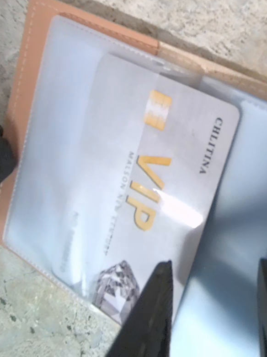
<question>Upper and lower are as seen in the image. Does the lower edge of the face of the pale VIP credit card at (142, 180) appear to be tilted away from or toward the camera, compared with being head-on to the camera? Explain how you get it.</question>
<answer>Normal (right, down, forward): (-0.55, 0.25, -0.80)
Result: away</answer>
